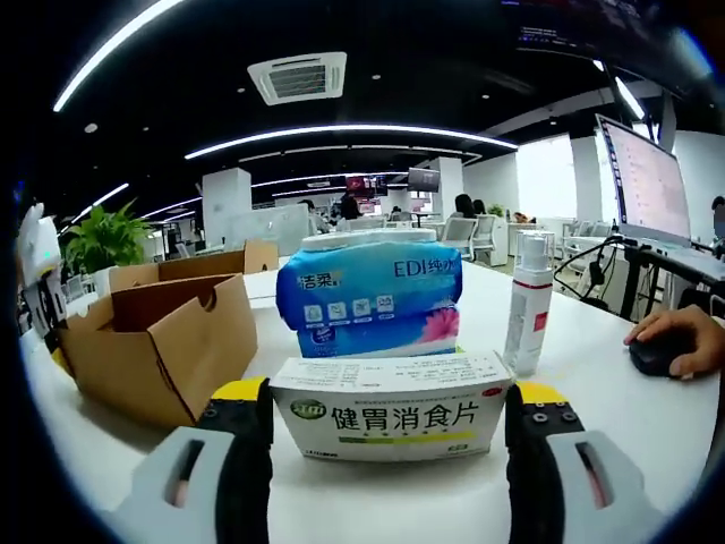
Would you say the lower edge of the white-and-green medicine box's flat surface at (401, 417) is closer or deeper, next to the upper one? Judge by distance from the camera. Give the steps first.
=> Normal (right, down, forward): [-0.13, 0.25, -0.96]
Result: Deeper.
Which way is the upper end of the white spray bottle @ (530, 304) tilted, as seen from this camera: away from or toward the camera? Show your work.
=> Ends: upper (534, 230); lower (516, 376)
Axis, lower to upper (right, down, forward): [-0.07, -0.98, -0.17]
Result: Toward.
